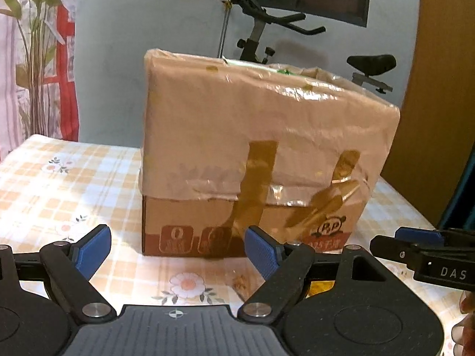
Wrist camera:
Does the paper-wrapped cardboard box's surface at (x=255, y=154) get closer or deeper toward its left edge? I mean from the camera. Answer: closer
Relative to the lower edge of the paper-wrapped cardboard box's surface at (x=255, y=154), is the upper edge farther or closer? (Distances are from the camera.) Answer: closer
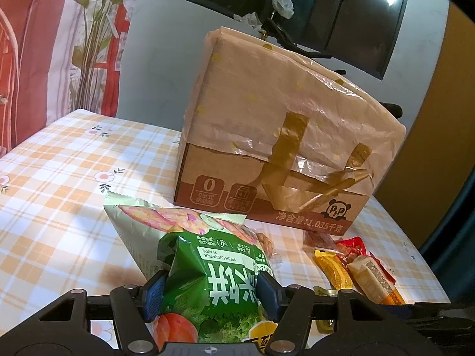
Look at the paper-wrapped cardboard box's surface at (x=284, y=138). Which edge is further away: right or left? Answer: right
